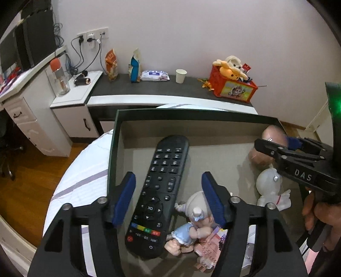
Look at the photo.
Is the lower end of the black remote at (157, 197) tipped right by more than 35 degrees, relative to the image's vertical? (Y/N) N
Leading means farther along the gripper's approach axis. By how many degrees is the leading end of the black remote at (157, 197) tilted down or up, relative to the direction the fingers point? 41 degrees up.
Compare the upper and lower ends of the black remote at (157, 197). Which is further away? Upper.
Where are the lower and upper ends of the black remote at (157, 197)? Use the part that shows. (139, 258) and (175, 133)
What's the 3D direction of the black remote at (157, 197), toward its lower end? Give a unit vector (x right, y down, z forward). (-0.23, 0.80, -0.56)
